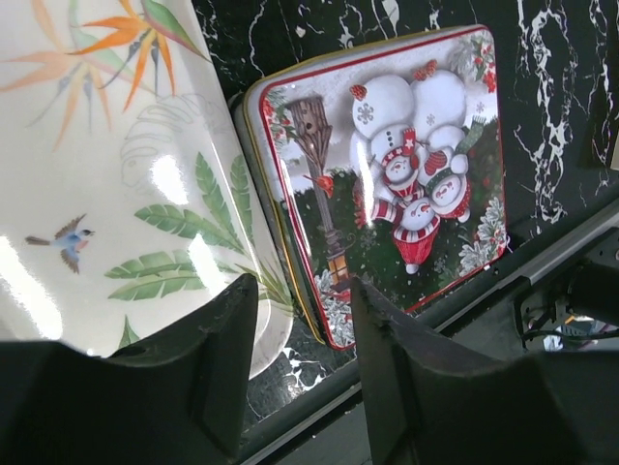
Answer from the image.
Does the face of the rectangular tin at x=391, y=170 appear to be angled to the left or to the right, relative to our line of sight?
to the right
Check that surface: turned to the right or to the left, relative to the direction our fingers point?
to the right
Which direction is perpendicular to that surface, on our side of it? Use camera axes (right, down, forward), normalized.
[0.46, 0.20, -0.86]
